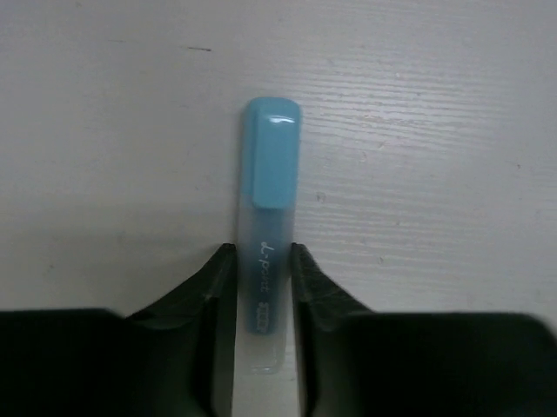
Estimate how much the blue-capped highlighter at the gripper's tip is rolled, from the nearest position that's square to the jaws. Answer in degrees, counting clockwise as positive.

4

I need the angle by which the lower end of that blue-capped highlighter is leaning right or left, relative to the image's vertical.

2 degrees left

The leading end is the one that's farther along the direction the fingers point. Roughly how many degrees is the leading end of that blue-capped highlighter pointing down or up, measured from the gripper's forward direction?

46 degrees up

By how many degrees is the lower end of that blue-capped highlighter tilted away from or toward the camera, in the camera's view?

8 degrees away

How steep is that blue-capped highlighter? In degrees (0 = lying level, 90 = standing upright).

3 degrees

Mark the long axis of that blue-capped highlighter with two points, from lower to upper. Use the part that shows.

[262, 334] and [271, 97]

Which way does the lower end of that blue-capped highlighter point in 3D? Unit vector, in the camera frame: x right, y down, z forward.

[-0.04, 0.99, 0.10]

